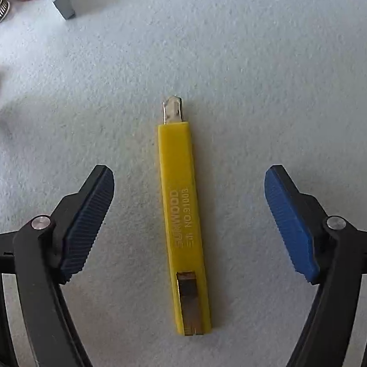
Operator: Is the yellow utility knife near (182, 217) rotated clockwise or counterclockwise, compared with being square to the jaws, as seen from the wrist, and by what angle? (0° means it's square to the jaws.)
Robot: counterclockwise by 7 deg
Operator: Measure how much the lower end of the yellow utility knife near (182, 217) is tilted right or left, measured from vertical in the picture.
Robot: right by 6 deg
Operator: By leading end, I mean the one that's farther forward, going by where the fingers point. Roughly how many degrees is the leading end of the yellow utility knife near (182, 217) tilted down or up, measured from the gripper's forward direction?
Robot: up by 52 deg
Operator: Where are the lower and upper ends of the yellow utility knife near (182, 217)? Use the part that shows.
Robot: (195, 335) and (171, 96)
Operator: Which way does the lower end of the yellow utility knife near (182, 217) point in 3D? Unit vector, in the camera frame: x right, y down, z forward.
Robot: x=0.09, y=0.99, z=-0.09
